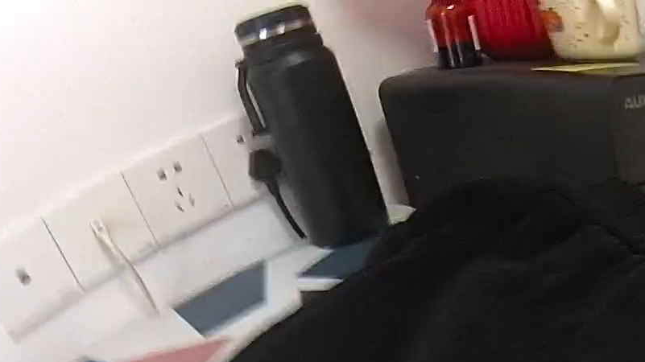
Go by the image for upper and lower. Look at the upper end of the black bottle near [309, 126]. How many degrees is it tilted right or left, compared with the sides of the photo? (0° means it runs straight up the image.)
23° left
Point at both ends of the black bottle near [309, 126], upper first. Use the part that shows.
[261, 14] and [355, 241]
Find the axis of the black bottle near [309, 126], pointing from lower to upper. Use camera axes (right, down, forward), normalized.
(-0.34, -0.92, -0.21)
